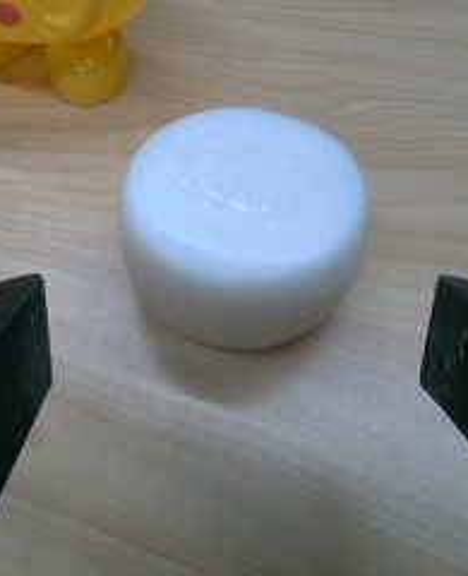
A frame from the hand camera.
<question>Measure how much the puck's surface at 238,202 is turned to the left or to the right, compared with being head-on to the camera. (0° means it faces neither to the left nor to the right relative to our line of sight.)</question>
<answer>2° to the right</answer>
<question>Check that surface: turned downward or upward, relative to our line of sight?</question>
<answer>upward</answer>
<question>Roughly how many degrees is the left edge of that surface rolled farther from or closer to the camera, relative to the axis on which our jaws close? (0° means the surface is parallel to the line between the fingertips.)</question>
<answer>3° farther from the camera</answer>
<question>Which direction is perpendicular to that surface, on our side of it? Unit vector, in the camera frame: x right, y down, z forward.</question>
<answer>(0.03, -0.52, -0.85)</answer>
